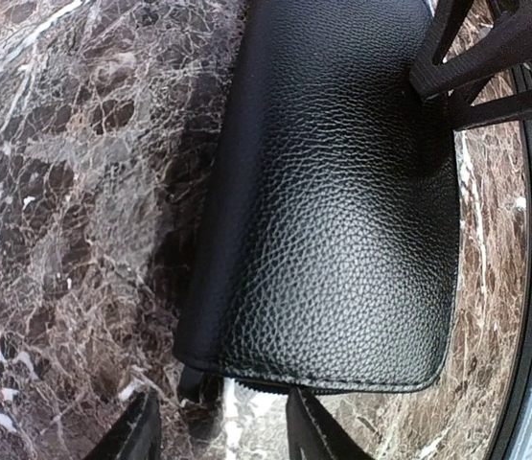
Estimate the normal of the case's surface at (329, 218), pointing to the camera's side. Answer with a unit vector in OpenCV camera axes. [0.26, -0.19, -0.95]
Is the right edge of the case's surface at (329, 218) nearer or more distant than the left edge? More distant.
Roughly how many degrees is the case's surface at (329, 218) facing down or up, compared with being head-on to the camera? Up by 14 degrees.
